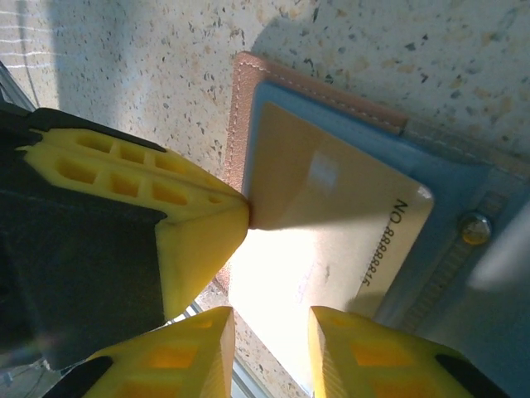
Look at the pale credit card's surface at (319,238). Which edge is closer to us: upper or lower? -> The upper edge
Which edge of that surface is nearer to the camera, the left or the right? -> The right edge
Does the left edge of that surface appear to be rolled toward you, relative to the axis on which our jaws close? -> No
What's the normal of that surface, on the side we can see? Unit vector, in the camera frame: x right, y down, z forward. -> x=-0.76, y=0.23, z=-0.60
